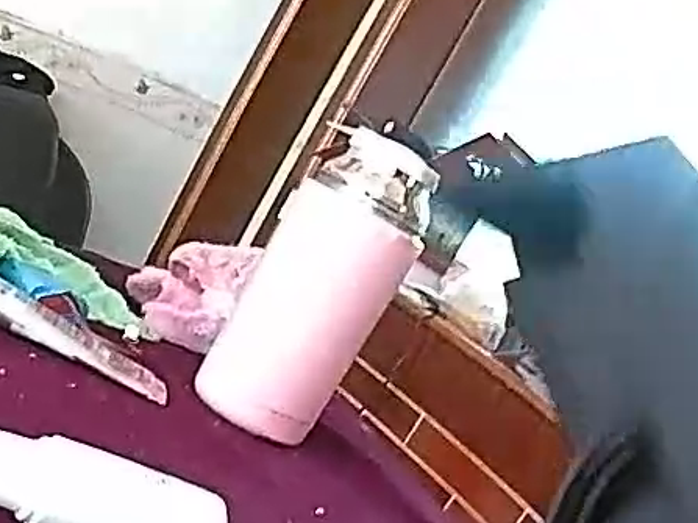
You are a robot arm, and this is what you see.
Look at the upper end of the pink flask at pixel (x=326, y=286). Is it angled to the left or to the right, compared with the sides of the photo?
right
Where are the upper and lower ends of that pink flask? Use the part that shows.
(x=407, y=148) and (x=242, y=428)
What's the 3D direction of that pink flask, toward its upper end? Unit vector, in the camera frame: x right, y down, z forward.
x=0.51, y=-0.86, z=0.02
